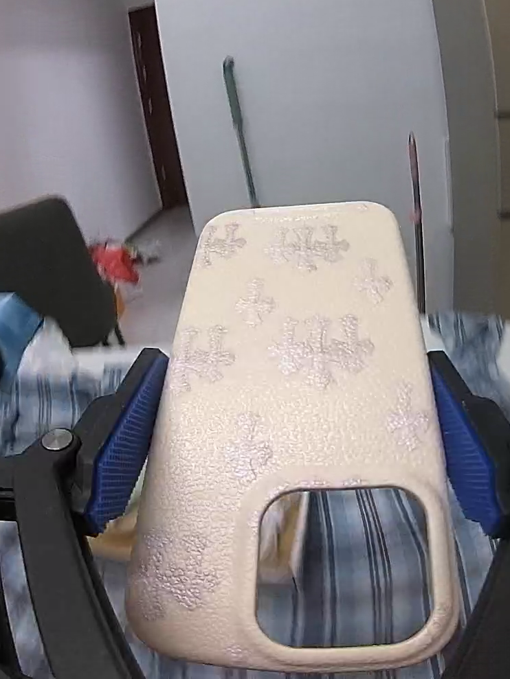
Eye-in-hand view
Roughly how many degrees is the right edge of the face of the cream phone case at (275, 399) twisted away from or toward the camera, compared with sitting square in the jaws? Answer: Toward by 4 deg
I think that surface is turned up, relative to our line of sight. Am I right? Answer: Yes
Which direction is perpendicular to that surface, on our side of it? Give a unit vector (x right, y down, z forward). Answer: x=-0.13, y=-0.59, z=-0.80
